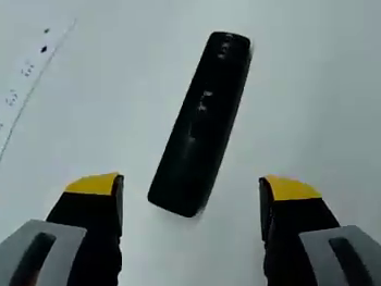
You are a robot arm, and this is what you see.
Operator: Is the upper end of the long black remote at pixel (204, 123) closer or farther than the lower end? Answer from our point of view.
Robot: Farther
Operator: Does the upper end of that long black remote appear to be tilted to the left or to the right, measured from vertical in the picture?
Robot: Right
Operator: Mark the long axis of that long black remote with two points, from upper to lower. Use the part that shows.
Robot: (232, 33) and (173, 212)
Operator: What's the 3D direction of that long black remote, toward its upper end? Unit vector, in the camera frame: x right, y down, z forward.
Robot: (0.32, -0.94, 0.10)
